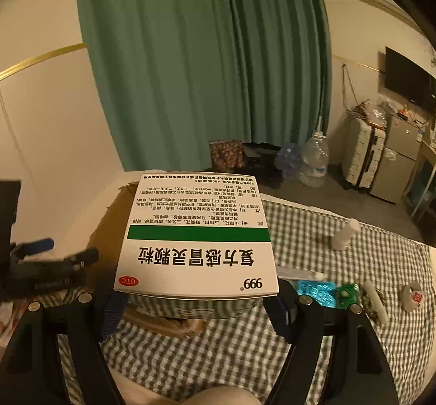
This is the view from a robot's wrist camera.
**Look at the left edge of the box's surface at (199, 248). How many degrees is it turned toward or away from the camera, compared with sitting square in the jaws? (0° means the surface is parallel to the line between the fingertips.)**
0 deg

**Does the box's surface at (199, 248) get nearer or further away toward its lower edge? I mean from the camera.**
Nearer

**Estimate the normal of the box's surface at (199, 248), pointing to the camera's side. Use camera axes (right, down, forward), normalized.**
x=0.10, y=-0.63, z=-0.77

